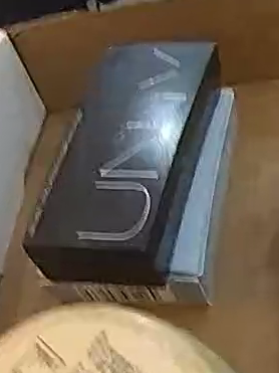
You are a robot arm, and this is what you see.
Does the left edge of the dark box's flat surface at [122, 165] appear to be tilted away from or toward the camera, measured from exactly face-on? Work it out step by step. Normal (right, down, forward): (-0.24, -0.61, -0.75)
Result: away
